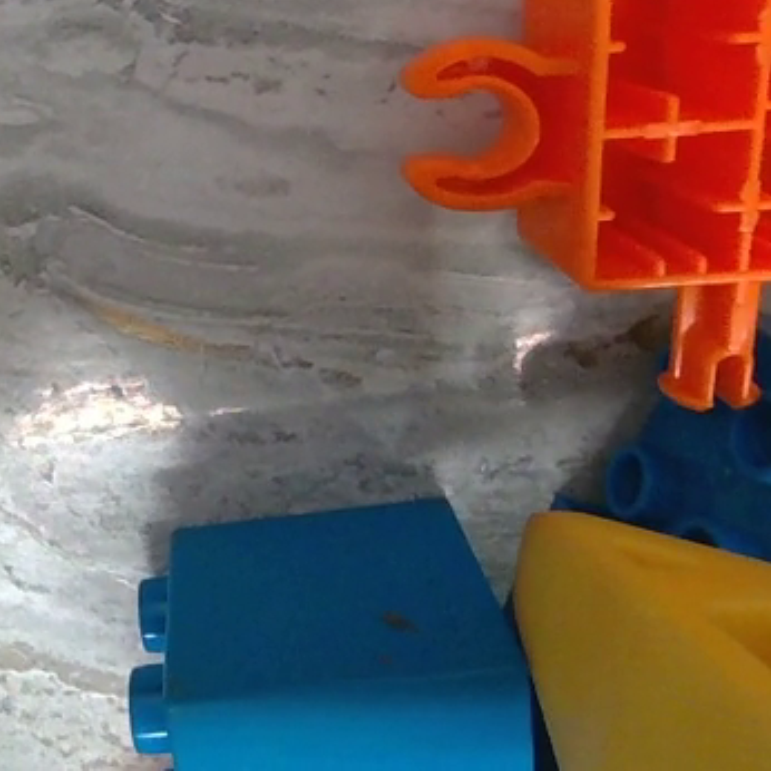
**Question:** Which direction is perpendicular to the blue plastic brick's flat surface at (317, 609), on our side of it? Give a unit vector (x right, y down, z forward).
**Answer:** (-0.06, -0.90, -0.42)

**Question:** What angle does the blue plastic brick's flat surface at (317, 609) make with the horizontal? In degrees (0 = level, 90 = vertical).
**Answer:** 88 degrees

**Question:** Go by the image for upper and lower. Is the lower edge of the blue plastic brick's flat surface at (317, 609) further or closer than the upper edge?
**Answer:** closer

